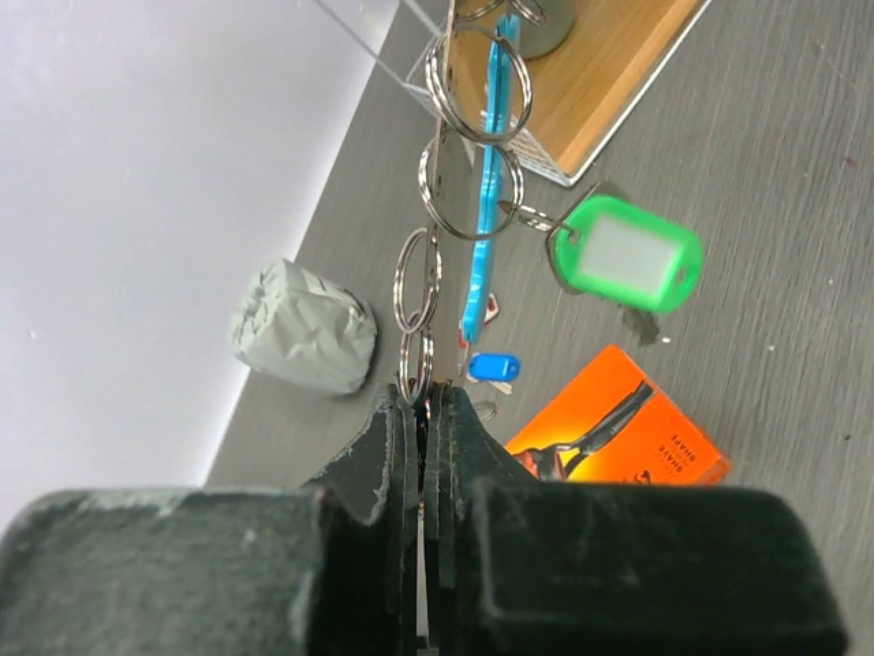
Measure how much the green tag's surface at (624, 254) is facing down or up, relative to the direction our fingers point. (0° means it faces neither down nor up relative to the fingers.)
Up by 24 degrees.
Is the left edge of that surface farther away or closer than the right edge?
Closer.
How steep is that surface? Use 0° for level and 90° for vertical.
75 degrees.
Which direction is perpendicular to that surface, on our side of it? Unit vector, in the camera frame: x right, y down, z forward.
[0.30, 0.42, -0.86]
